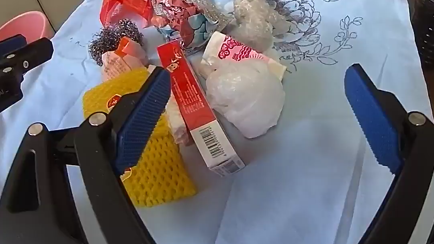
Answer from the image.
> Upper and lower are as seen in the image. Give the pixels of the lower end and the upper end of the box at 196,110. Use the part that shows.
229,175 and 169,42
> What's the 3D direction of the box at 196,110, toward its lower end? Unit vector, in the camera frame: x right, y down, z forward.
(0.38, 0.80, -0.46)
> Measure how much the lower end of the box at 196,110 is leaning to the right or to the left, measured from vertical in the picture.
To the right by 24 degrees
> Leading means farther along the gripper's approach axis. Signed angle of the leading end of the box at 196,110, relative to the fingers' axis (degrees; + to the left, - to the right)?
30
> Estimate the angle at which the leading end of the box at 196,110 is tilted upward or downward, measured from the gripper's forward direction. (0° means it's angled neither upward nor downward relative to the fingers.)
Upward by 20 degrees
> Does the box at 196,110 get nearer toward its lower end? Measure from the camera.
Yes
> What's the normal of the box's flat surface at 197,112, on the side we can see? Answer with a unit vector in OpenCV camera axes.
(-0.16, -0.44, -0.89)
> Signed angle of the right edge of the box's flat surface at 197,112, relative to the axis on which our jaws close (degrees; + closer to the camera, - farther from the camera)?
2
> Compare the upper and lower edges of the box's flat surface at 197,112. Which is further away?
The upper edge
